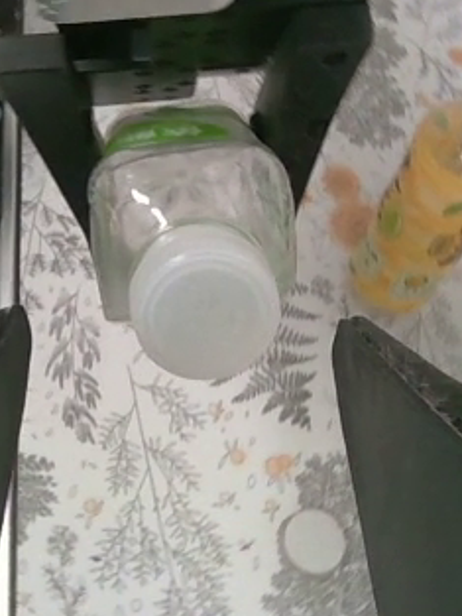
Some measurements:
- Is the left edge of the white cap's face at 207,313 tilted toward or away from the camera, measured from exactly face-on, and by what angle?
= Toward by 3 deg.
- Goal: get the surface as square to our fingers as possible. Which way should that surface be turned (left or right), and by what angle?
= Turn it left by 2 deg.
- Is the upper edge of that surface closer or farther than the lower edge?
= Closer.
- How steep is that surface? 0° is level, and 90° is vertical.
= 55 deg.
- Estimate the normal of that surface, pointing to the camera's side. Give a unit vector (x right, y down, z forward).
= x=0.08, y=0.50, z=-0.86
